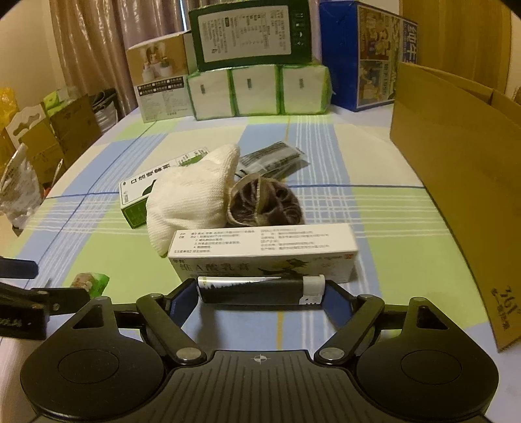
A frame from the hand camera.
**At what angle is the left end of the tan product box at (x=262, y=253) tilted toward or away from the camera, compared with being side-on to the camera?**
4 deg away.

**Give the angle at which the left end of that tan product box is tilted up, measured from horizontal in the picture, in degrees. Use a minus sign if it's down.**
-2

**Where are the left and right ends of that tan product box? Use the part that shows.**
(x=168, y=255) and (x=357, y=247)

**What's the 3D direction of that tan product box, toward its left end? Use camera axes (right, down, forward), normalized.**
[-1.00, 0.05, 0.06]

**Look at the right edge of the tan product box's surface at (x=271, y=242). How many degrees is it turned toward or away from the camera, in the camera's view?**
4 deg toward.

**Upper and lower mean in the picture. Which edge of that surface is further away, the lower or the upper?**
Upper.

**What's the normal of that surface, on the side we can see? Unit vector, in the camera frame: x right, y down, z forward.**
[-0.08, -0.72, -0.69]

